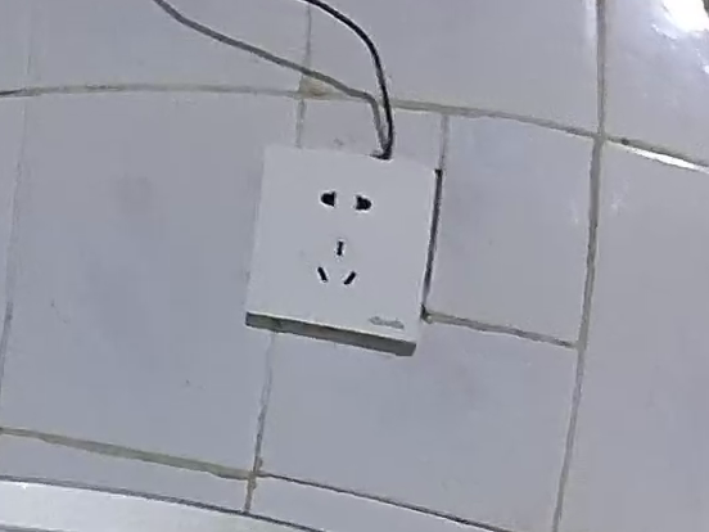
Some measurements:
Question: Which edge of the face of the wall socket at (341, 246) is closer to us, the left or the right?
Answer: Right

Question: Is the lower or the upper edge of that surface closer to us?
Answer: Lower

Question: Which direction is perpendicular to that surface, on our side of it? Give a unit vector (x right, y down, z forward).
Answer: x=-0.16, y=-0.21, z=-0.96

